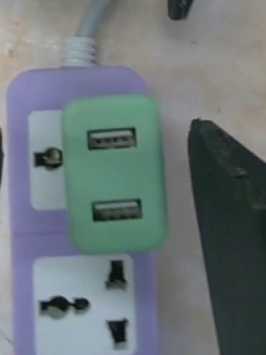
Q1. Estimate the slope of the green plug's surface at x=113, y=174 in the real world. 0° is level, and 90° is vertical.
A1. 2 degrees

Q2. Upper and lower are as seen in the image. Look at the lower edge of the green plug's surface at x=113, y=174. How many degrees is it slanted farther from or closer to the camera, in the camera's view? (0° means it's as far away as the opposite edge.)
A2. 7 degrees farther

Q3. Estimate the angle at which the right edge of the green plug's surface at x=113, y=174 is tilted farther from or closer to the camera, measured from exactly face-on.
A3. 1 degree farther

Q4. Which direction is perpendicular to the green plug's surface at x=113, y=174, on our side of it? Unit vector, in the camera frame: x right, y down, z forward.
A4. [0.05, 0.12, -0.99]

